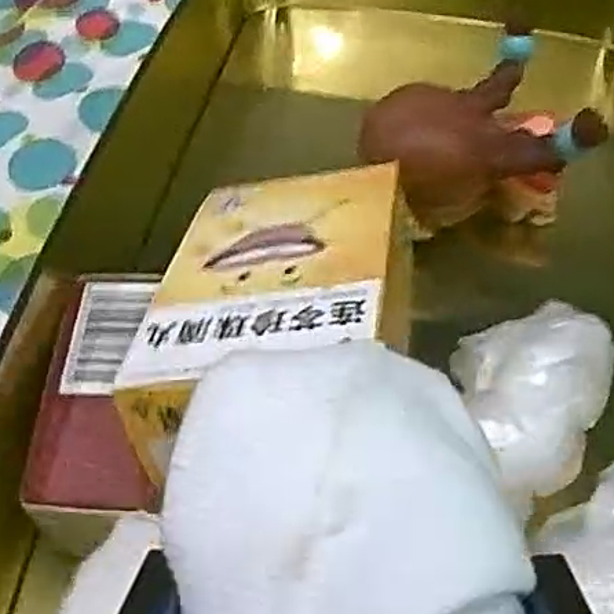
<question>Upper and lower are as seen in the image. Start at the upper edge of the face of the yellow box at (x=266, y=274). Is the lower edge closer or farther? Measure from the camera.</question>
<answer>closer</answer>
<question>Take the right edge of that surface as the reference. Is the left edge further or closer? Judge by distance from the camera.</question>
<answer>further</answer>
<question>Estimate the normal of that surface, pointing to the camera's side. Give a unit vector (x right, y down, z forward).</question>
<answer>[-0.20, -0.78, -0.59]</answer>
